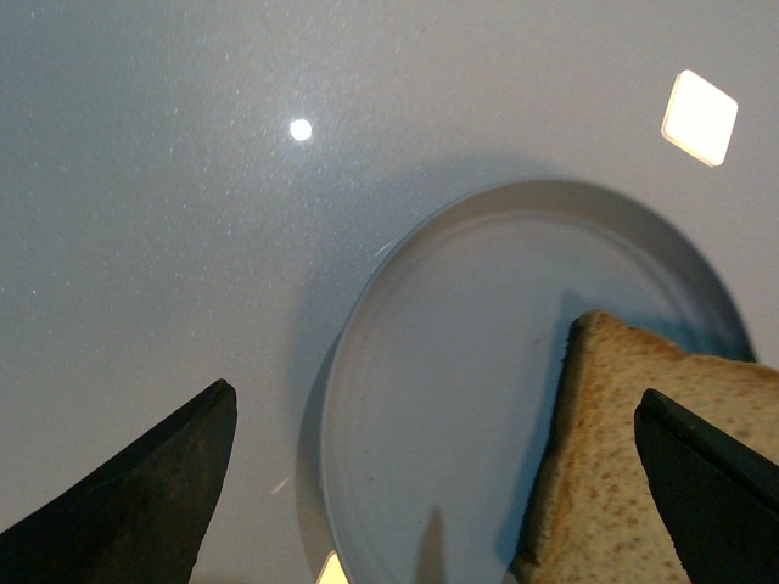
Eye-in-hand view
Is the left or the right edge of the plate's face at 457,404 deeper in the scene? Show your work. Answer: Normal (right, down, forward): x=0.30, y=-0.11, z=-0.95
Result: The right edge.
